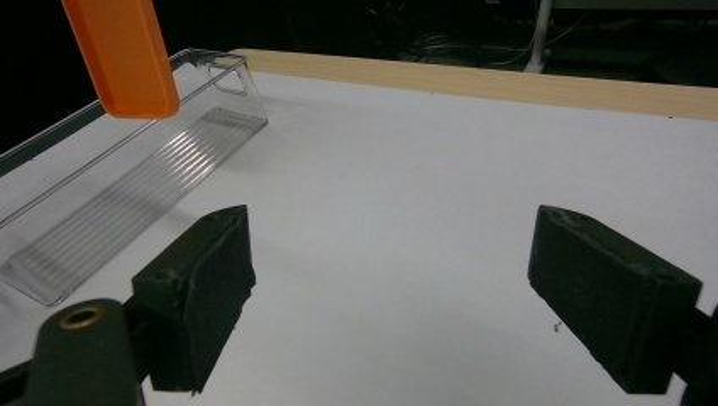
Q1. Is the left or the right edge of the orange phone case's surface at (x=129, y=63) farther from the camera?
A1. left

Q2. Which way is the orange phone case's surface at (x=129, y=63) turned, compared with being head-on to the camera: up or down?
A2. down

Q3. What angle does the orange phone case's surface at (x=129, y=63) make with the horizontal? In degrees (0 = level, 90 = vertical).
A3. 68 degrees

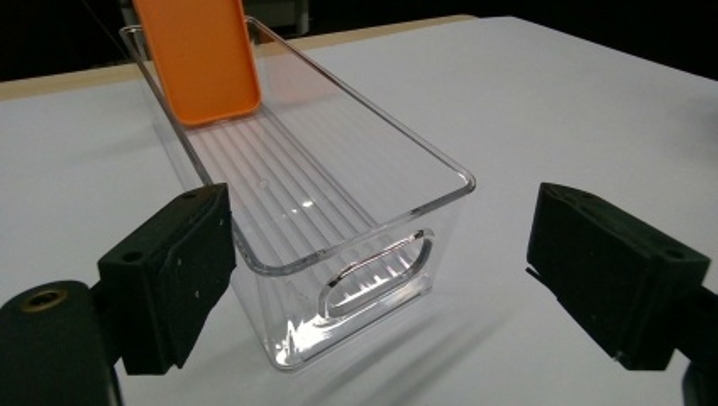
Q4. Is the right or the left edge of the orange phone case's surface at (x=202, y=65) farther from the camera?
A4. right

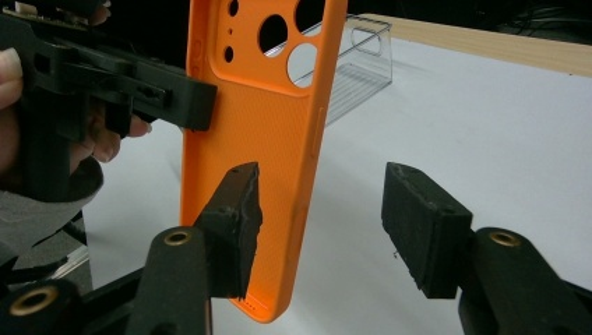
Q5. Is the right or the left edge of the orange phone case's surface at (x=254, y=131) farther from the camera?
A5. left

